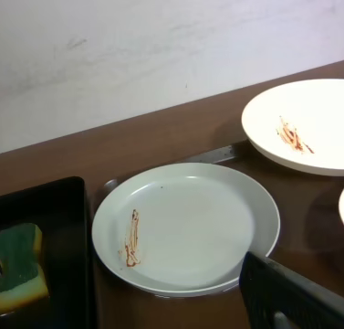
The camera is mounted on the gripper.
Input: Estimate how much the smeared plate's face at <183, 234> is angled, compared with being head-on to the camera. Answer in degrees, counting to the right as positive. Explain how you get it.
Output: Normal (right, down, forward): [-0.14, -0.82, -0.55]
Result: -8
